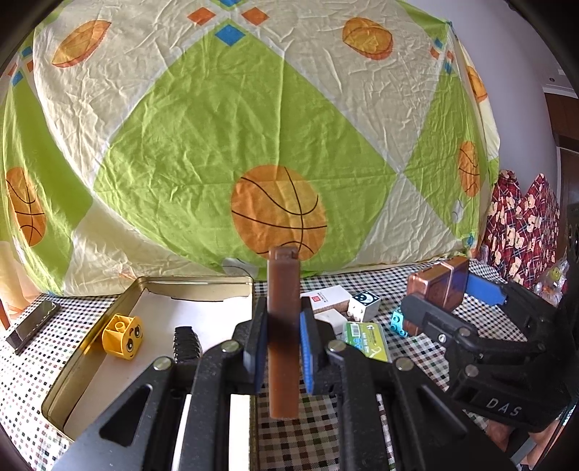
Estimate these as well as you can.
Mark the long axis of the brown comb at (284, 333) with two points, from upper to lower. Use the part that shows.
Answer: (285, 246) and (282, 419)
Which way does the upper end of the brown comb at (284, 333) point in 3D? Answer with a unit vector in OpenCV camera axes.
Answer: (0.01, -0.99, 0.15)
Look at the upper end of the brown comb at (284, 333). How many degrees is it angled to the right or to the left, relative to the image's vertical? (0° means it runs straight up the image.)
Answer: right by 1 degree
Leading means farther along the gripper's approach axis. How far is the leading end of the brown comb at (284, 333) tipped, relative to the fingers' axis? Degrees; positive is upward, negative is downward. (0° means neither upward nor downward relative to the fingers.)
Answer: 69
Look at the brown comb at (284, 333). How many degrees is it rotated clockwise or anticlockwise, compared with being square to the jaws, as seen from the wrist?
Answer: clockwise by 1 degree
